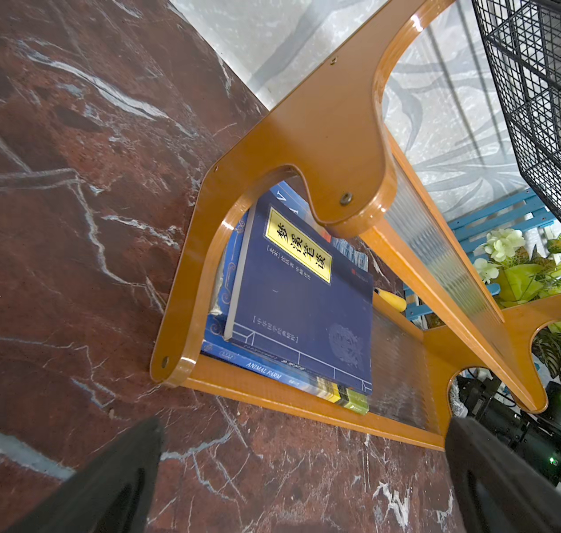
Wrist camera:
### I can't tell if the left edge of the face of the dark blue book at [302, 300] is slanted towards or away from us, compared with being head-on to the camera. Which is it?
Towards

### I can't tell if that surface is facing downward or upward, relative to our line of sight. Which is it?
Up

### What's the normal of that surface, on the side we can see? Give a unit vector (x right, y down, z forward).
x=0.71, y=-0.28, z=-0.65

